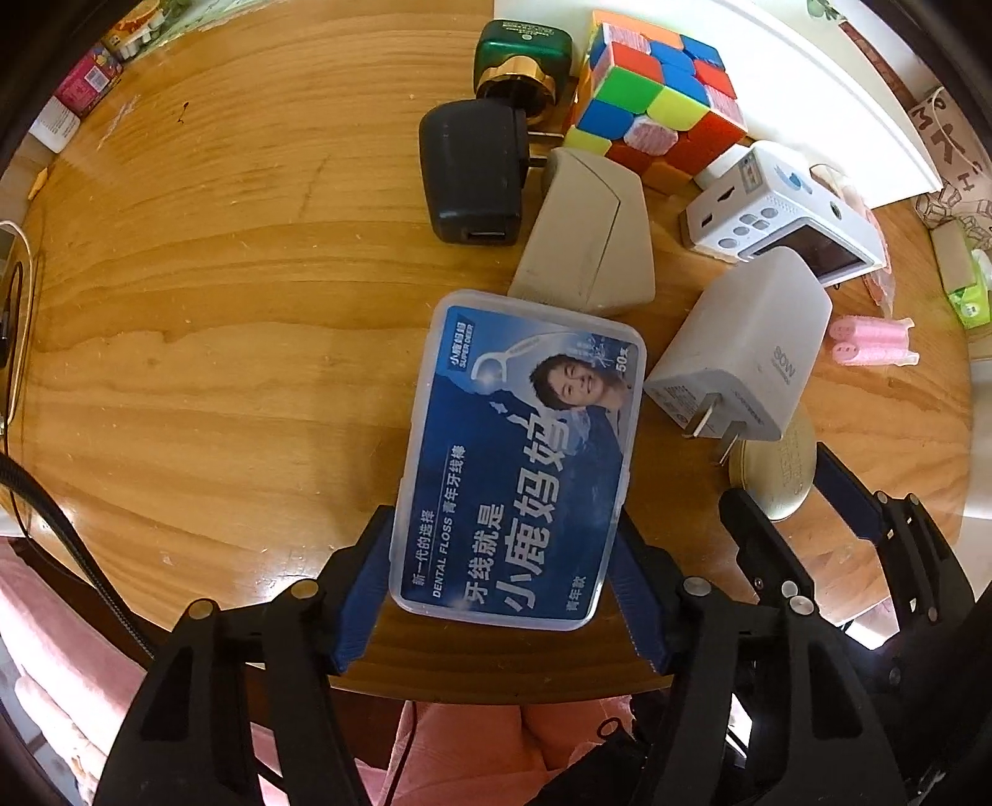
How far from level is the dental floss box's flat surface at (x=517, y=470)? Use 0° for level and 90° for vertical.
3 degrees.

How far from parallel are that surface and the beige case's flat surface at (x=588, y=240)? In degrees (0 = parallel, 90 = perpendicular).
6 degrees.

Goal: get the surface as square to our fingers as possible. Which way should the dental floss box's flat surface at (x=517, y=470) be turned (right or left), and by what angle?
Turn it left by 2 degrees.

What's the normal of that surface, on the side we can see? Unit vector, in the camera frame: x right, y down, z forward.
x=0.05, y=-0.06, z=-1.00

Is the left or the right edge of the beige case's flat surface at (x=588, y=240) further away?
The right edge.

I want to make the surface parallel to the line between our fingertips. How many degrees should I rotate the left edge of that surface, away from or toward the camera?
Turn it away from the camera by 6 degrees.

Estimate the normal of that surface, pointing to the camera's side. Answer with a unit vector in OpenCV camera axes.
x=0.12, y=0.01, z=-0.99

